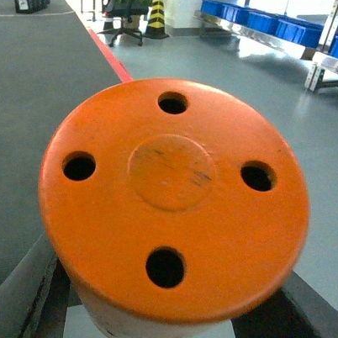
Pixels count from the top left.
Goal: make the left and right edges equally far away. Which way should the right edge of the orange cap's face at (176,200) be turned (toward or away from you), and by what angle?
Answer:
Turn it 8 deg toward me.
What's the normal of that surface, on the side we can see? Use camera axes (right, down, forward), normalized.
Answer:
x=0.12, y=-0.11, z=-0.99
